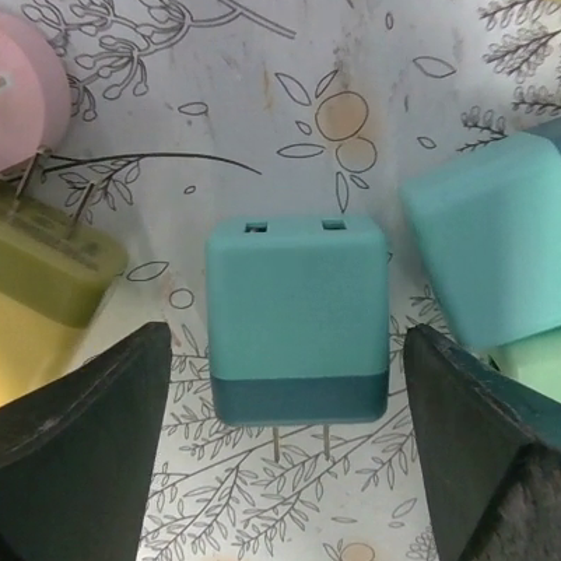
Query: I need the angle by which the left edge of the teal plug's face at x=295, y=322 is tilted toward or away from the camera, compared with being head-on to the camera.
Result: 0°
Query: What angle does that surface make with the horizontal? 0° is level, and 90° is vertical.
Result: 9°
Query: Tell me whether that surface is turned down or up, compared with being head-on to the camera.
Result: down
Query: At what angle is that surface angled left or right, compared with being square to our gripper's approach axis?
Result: 0°
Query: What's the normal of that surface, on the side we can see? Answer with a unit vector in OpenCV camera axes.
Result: x=-0.02, y=0.18, z=-0.98
